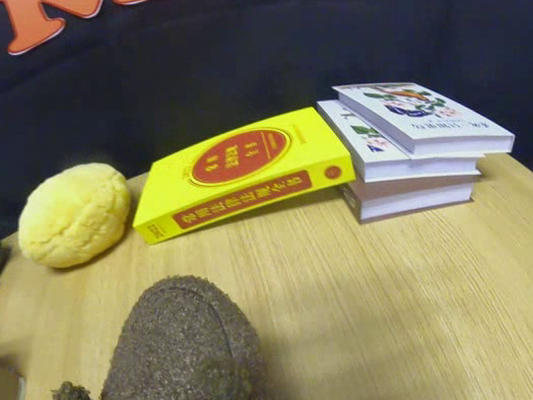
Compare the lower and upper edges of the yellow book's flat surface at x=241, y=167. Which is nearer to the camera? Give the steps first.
Normal (right, down, forward): [-0.32, -0.73, -0.60]
Result: Lower.
